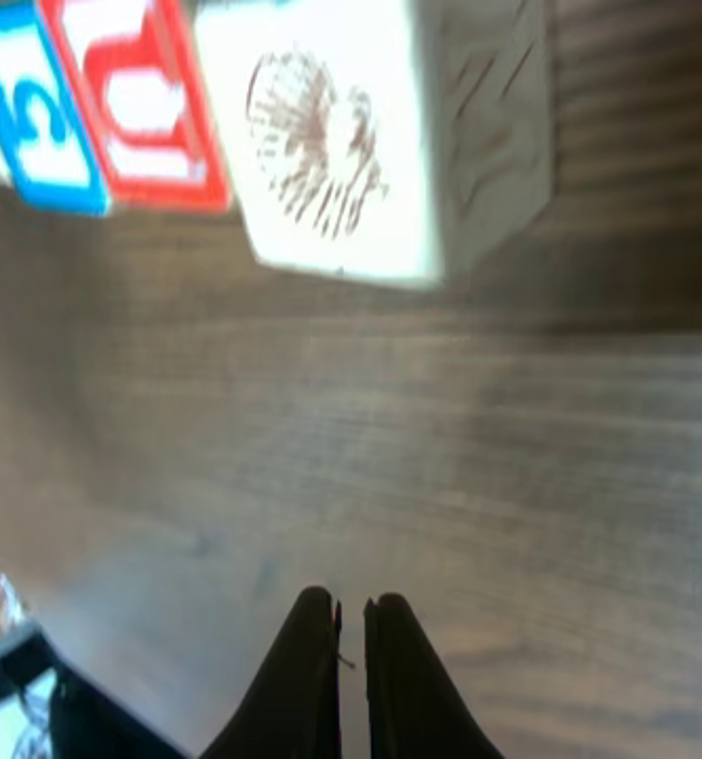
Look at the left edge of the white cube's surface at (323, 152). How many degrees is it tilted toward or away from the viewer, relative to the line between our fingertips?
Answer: 33 degrees away from the viewer.
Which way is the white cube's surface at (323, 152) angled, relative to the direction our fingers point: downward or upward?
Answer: Downward.
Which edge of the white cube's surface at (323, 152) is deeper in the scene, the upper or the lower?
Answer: The lower edge.
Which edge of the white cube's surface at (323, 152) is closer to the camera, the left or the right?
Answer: The right edge.
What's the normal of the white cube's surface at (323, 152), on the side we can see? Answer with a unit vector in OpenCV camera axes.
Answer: (-0.58, 0.53, -0.62)
